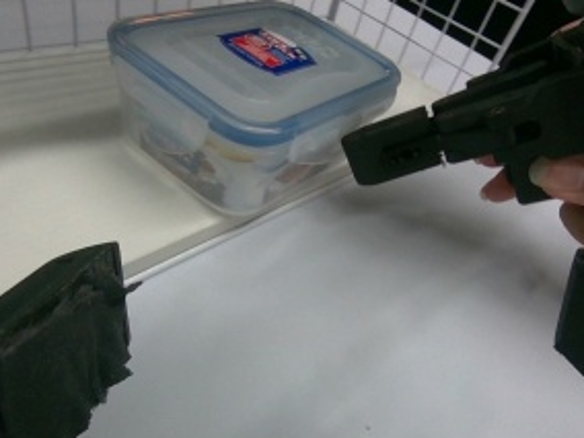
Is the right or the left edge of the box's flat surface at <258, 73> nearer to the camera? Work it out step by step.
Normal (right, down, forward): x=0.24, y=-0.68, z=-0.69
Result: Left
